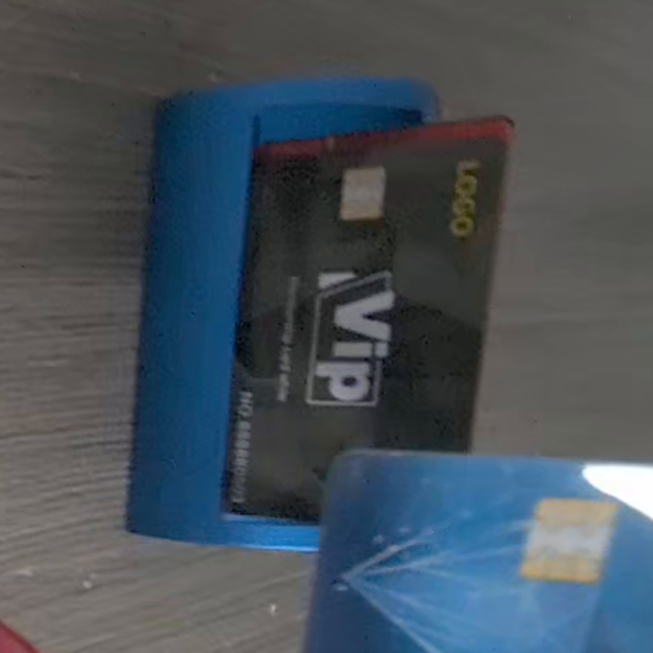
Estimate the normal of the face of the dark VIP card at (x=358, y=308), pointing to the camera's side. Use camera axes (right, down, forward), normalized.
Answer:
[0.12, -0.07, -0.99]
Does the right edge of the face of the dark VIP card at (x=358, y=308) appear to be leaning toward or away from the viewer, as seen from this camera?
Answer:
away from the viewer
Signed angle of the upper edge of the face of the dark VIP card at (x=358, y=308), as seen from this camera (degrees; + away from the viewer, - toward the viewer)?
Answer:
5
